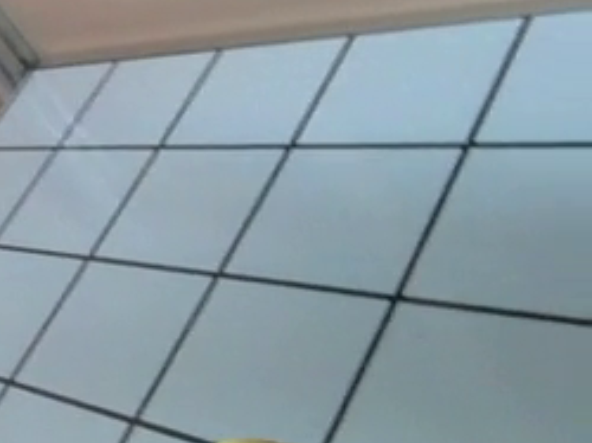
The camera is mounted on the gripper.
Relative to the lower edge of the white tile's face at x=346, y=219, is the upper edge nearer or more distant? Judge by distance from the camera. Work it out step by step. Normal (right, down, forward): (-0.39, -0.65, -0.65)
Result: More distant.
